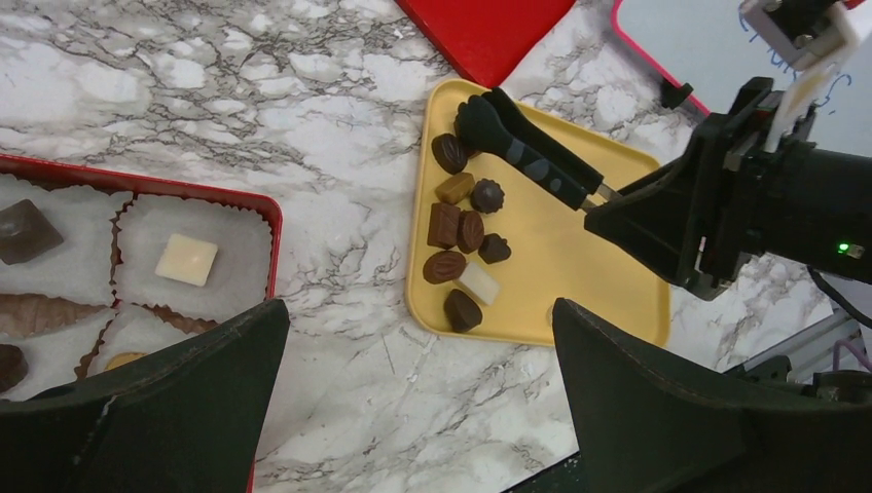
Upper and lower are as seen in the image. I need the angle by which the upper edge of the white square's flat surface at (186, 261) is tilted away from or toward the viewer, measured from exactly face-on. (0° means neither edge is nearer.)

4° away

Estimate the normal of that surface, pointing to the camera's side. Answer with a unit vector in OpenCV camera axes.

[0.43, -0.10, -0.90]

